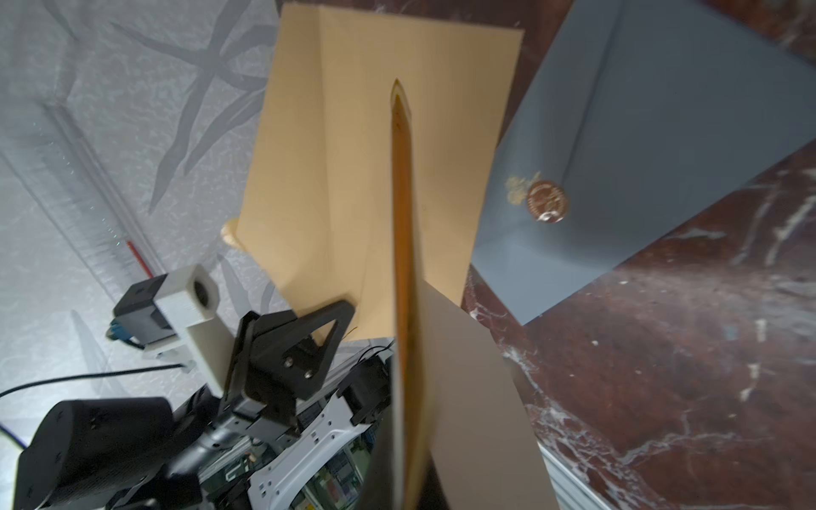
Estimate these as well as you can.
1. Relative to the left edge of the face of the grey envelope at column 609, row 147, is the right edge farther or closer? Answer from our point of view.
Closer.
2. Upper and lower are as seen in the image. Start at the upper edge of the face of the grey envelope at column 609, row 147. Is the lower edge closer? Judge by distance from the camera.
No.
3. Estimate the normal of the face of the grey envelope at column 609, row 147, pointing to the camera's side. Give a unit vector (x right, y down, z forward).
[-0.78, 0.43, -0.45]
